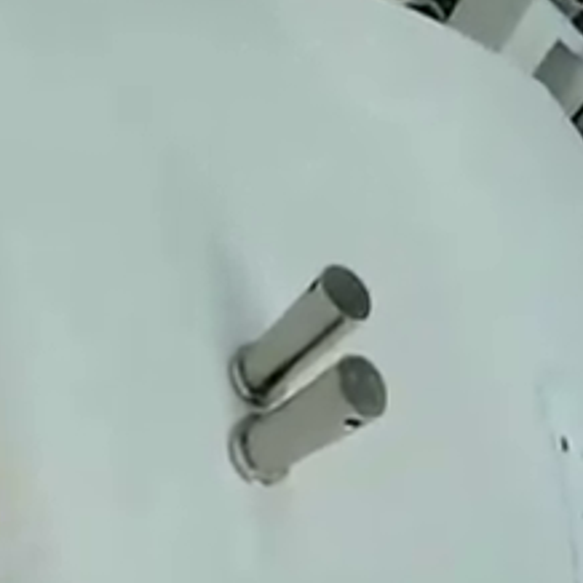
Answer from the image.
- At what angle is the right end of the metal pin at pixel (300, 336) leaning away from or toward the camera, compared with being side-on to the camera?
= Toward the camera by 45°
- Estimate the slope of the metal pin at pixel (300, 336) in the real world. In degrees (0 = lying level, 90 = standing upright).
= 88°
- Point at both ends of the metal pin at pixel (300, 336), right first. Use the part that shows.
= (359, 280) and (238, 391)
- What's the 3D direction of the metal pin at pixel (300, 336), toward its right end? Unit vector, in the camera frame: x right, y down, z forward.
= (0.53, -0.53, -0.66)
